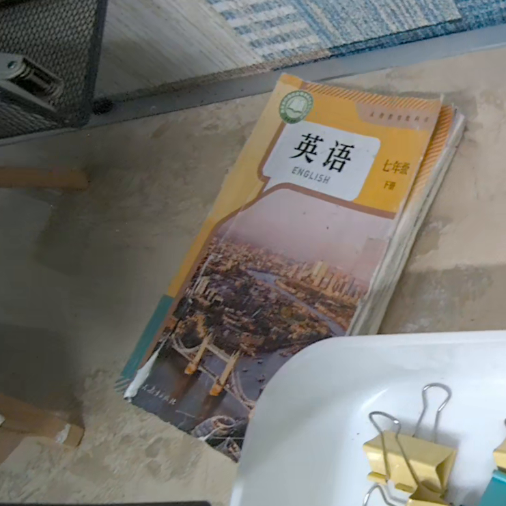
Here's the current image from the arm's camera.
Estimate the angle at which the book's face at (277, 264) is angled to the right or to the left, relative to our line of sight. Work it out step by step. Normal (right, down, forward): x=-0.72, y=-0.36, z=-0.60
Result: Left by 48 degrees
